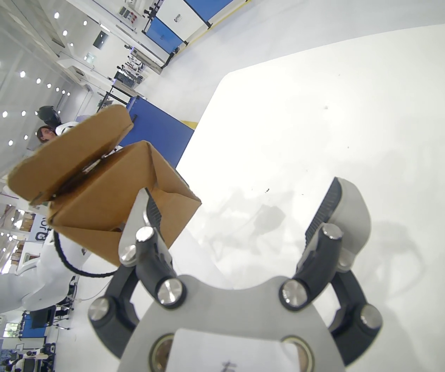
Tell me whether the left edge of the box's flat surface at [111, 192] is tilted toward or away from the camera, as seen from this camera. Toward.
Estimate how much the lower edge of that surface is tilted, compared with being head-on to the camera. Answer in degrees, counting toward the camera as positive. -16
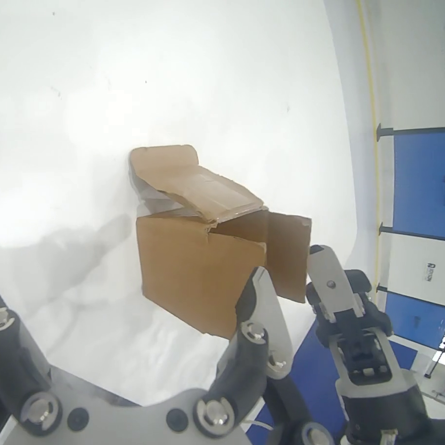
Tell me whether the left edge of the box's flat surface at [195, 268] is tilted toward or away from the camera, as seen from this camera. Away.
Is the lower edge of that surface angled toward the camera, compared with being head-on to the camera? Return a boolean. False
